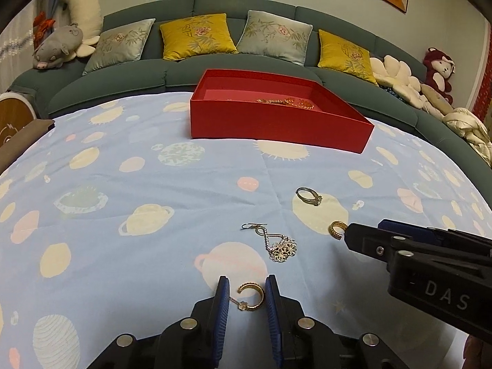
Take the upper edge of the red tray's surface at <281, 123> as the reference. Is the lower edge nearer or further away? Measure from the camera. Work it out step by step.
Normal (right, down, forward): (0.08, 0.67, -0.74)
Result: Further away.
